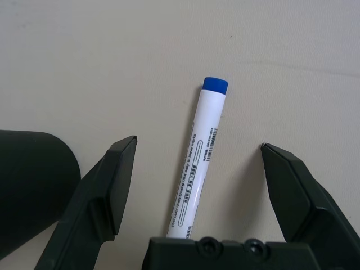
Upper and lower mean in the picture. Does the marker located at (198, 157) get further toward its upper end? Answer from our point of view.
no
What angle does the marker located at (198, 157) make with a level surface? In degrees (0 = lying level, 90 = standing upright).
0°
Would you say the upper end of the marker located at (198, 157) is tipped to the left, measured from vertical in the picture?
no
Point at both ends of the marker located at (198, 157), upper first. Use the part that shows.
(217, 78) and (177, 240)
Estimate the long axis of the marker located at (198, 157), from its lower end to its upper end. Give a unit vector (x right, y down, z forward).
[0.23, -0.97, -0.08]
